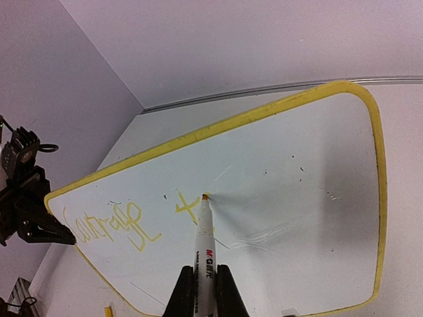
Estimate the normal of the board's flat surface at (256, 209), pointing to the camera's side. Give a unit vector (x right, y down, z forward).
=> (-0.24, 0.41, -0.88)
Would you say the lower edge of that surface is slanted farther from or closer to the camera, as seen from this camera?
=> farther
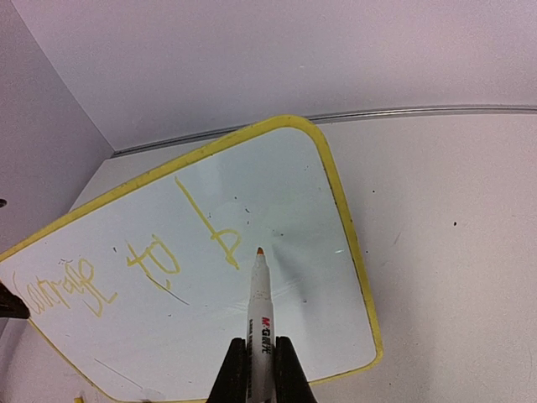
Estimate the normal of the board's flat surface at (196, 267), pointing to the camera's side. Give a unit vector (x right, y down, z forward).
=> (-0.03, 0.38, -0.92)
